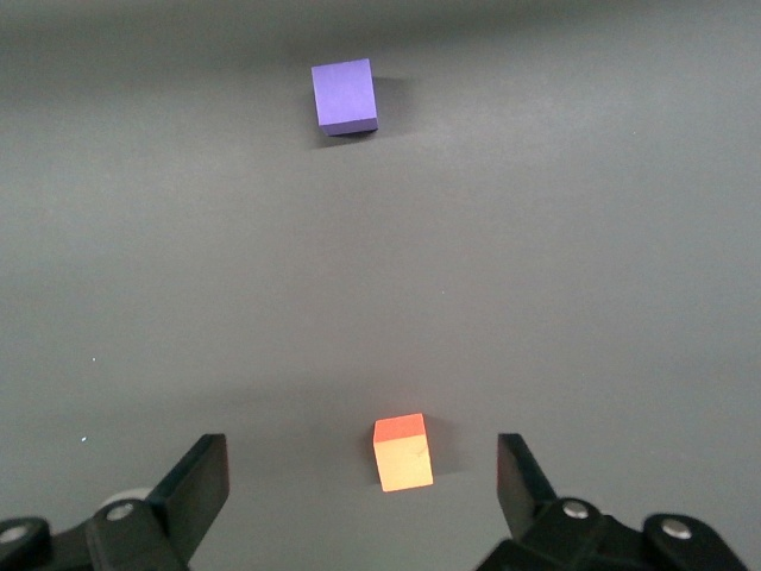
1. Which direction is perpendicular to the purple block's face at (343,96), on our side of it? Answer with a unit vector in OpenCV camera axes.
[-0.02, 0.13, -0.99]
